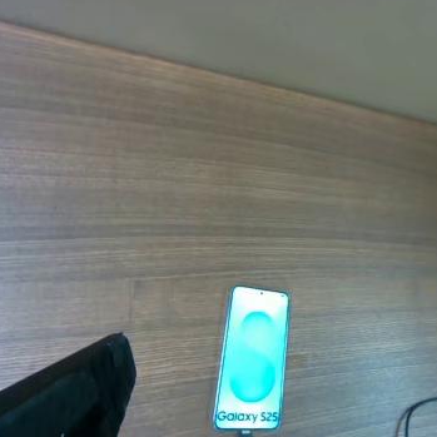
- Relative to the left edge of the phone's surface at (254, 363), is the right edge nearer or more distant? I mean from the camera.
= More distant
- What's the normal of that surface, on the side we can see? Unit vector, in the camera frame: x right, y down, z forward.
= (0.23, -0.35, -0.91)
